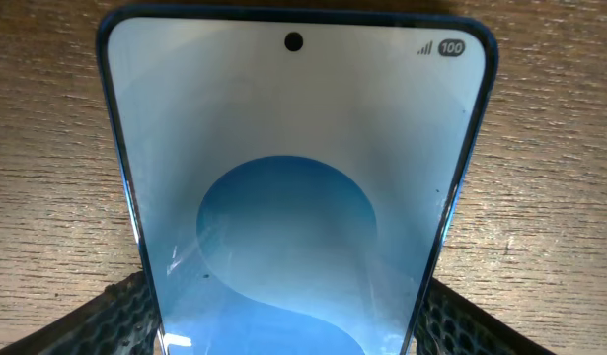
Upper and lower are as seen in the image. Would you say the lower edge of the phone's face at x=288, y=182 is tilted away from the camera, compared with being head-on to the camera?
Yes
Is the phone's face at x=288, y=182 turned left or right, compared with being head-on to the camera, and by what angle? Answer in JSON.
{"direction": "left", "degrees": 3}
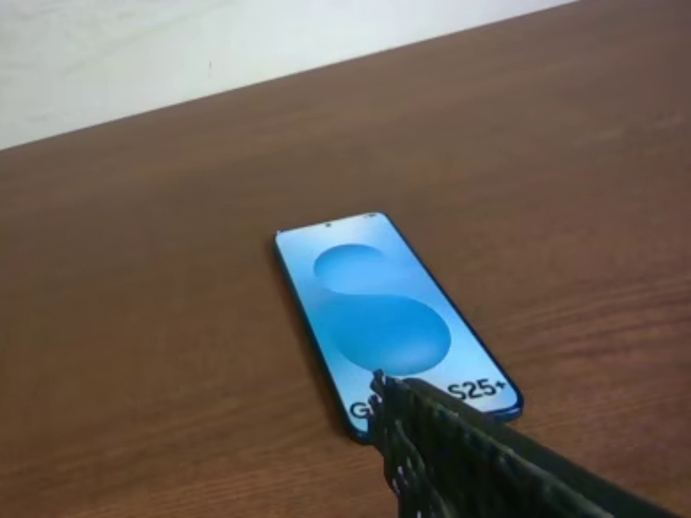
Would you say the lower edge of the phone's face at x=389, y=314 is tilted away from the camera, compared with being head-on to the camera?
No
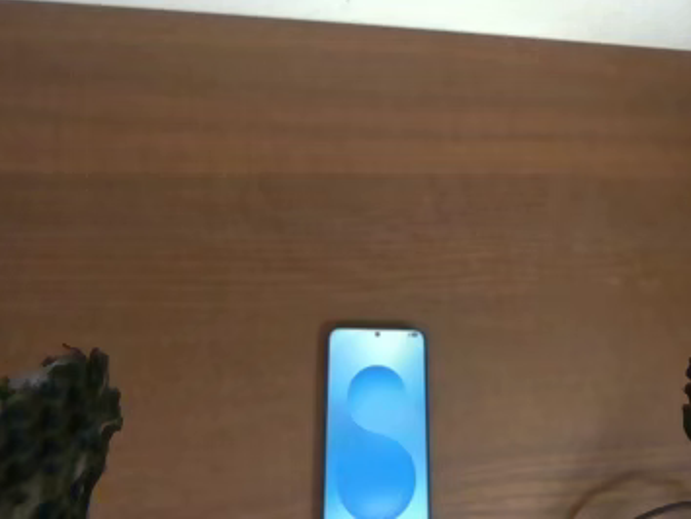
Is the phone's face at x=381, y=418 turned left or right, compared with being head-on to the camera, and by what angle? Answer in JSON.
{"direction": "right", "degrees": 12}
